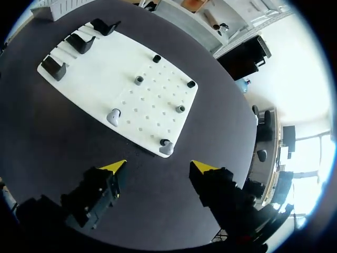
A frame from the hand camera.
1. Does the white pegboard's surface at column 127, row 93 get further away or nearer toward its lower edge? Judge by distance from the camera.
nearer
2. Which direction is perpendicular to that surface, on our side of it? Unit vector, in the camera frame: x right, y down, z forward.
[0.46, -0.10, -0.88]
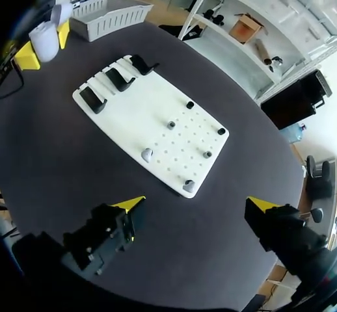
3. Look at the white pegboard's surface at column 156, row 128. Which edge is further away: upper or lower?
upper
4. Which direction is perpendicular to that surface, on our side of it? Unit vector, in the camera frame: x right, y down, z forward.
[0.22, -0.21, -0.95]
